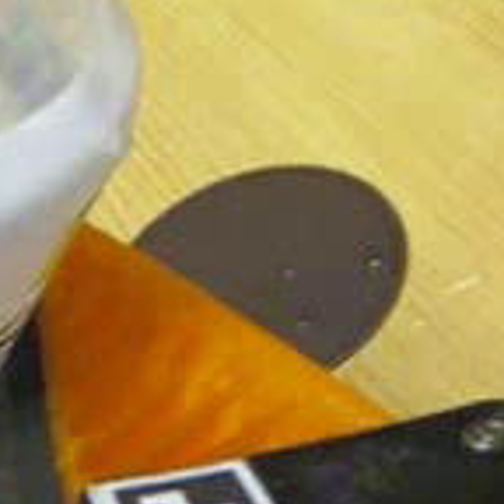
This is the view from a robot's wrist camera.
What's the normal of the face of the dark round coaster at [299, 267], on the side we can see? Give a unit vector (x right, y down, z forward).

x=-0.30, y=-0.43, z=-0.85

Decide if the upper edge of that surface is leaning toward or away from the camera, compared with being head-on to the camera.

Away.

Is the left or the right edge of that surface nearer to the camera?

Right.

